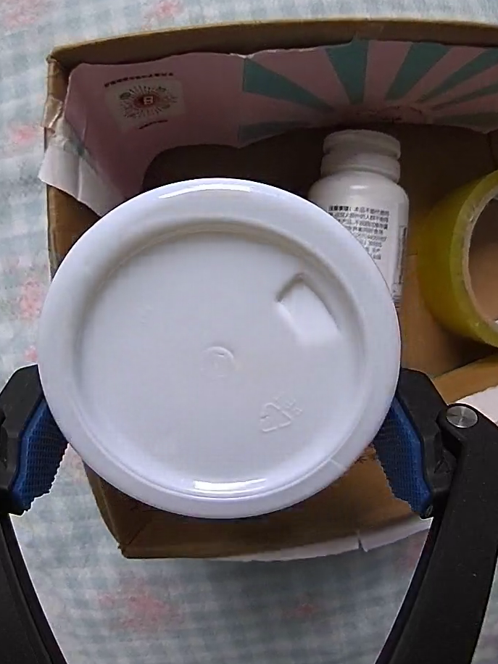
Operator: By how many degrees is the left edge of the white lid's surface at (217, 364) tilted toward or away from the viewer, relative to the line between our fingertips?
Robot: away from the viewer by 2°
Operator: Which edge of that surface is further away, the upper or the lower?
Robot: the lower edge
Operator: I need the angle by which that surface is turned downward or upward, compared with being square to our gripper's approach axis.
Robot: upward by 17°
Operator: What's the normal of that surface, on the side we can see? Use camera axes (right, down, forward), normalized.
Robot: x=0.04, y=0.23, z=-0.97
